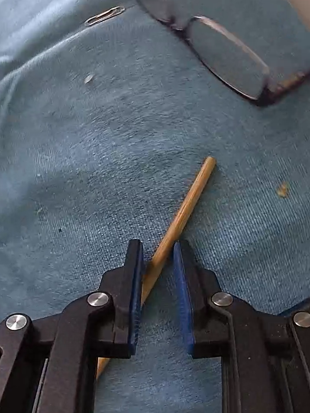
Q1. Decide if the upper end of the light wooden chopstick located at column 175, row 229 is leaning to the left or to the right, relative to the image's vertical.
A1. Right

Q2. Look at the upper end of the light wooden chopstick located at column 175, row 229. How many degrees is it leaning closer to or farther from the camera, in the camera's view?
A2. Closer by 4°

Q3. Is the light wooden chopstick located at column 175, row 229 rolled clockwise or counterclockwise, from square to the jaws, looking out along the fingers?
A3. CW

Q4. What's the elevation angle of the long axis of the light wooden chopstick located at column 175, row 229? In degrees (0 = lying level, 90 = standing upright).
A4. 1°

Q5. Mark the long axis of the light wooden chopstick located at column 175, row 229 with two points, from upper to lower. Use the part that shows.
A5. column 211, row 156 and column 137, row 301

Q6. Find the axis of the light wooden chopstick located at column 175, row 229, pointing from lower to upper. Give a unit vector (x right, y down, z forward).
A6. x=0.45, y=-0.89, z=-0.02

